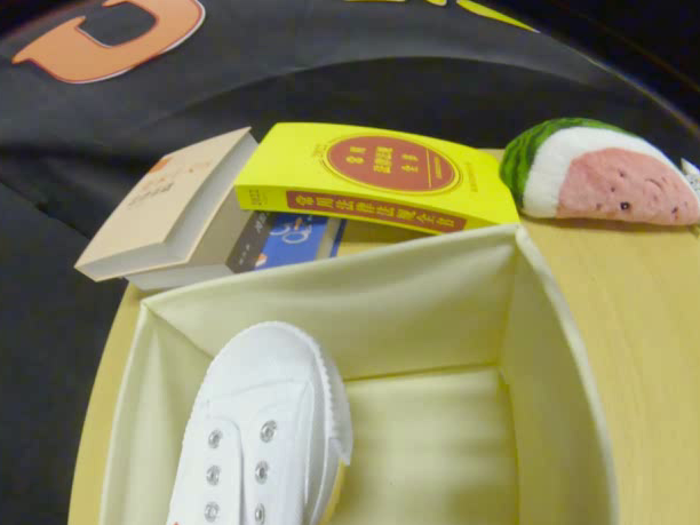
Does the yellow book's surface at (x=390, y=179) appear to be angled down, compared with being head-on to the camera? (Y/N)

N

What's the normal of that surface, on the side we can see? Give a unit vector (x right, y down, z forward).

[0.05, -0.61, -0.79]

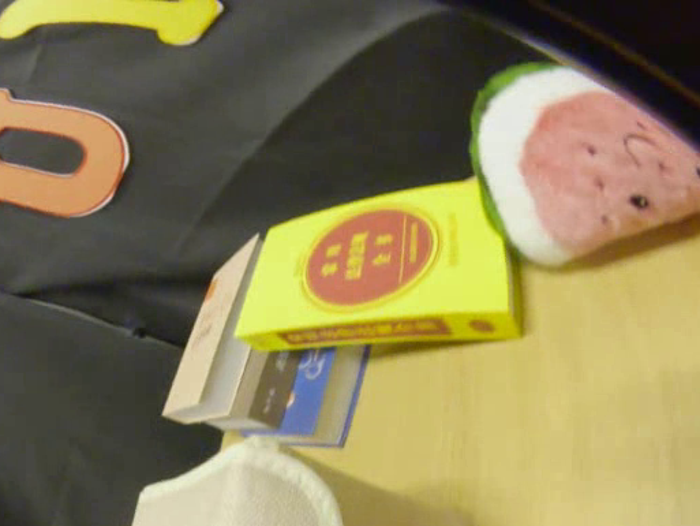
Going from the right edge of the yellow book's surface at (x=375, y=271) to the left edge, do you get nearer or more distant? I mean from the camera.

More distant.

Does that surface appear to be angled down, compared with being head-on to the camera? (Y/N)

N

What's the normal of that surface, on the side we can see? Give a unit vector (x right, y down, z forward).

[-0.53, -0.58, -0.62]

